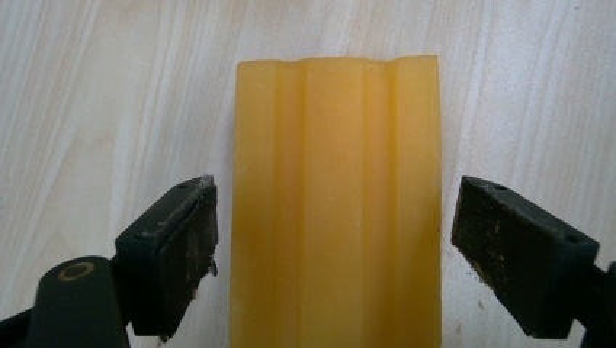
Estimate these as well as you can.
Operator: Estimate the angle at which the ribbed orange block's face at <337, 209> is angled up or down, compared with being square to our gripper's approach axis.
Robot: up by 21 degrees
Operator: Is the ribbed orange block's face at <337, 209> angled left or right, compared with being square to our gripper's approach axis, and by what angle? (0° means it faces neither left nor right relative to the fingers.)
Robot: left by 6 degrees
